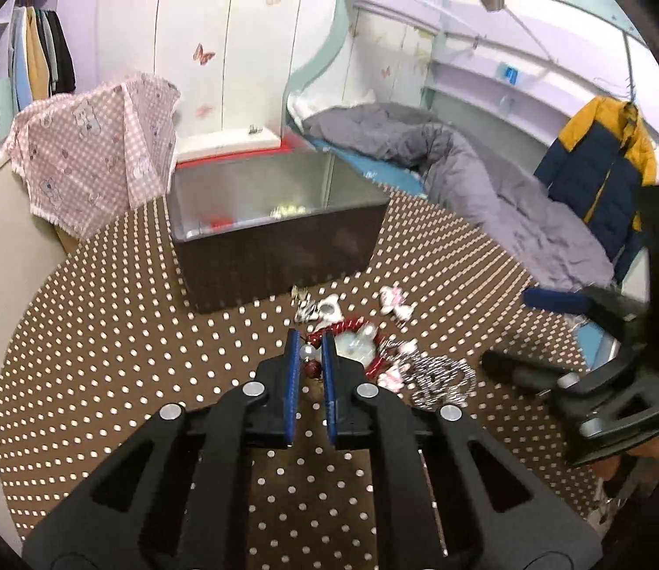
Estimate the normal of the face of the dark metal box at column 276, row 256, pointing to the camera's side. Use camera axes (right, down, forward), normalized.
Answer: [0.45, 0.71, -0.54]
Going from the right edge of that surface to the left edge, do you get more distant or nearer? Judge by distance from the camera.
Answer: nearer
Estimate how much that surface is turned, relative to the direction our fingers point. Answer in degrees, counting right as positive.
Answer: 27
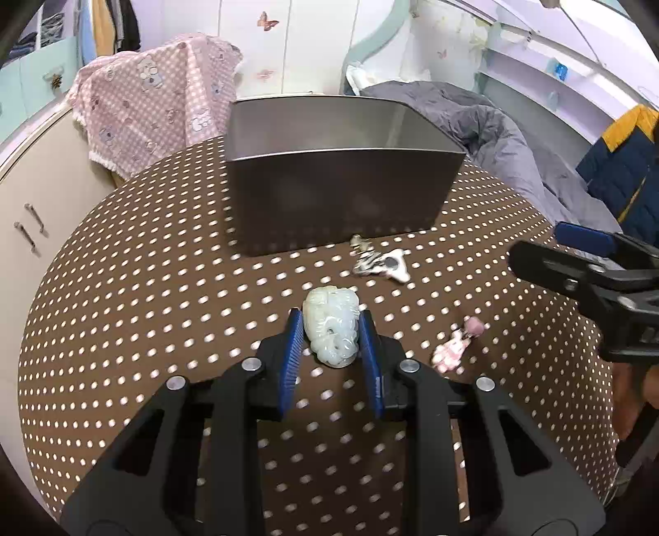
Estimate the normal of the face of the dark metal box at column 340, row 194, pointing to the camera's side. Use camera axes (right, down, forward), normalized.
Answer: [0.28, 0.79, -0.54]
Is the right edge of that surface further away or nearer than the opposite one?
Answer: further away
